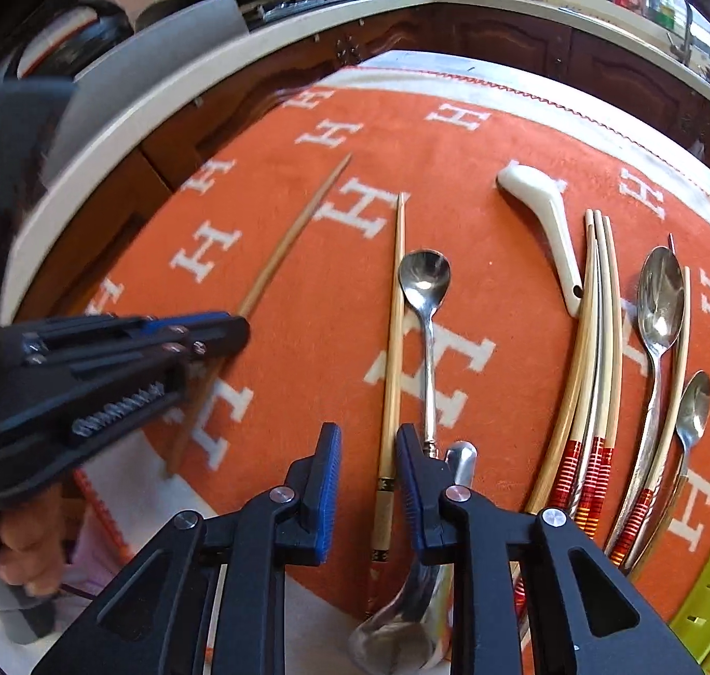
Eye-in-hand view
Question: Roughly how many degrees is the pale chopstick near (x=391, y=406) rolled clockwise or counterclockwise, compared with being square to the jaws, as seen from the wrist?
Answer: 5° clockwise.

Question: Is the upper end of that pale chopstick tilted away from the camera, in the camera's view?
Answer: Yes.

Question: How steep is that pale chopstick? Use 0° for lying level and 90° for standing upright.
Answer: 1°.

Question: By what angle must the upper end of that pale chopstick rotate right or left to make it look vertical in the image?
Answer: Turn it 4° left.

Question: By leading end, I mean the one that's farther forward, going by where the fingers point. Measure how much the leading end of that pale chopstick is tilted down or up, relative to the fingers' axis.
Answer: 56° up.

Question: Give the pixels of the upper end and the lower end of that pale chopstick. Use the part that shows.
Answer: (x=400, y=193) and (x=373, y=615)

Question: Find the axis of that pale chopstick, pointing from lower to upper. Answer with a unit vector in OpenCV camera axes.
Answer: [0.09, -0.92, 0.38]

